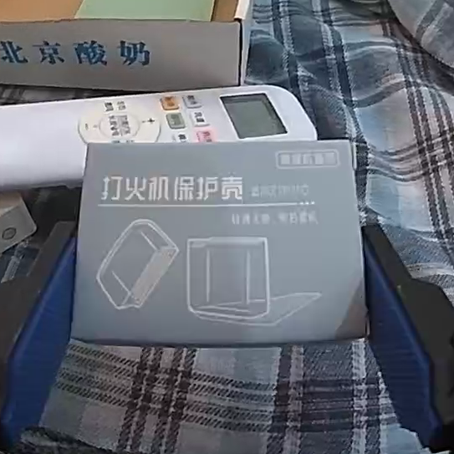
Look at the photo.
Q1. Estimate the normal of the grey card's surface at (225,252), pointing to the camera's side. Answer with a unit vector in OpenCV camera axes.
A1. x=0.01, y=-0.31, z=-0.95

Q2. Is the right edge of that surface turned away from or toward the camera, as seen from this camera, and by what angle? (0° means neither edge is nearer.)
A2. 0°

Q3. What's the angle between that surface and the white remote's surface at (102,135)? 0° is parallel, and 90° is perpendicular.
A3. 21°

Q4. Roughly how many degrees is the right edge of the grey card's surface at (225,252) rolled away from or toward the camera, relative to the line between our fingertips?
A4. toward the camera by 1°

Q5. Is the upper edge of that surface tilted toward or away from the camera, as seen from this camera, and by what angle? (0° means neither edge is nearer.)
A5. away from the camera by 15°

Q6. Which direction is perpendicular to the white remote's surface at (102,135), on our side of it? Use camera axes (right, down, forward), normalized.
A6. x=0.15, y=-0.60, z=-0.78

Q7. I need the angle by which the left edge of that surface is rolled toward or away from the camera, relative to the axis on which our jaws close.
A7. toward the camera by 7°

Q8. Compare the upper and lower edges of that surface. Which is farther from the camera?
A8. the upper edge

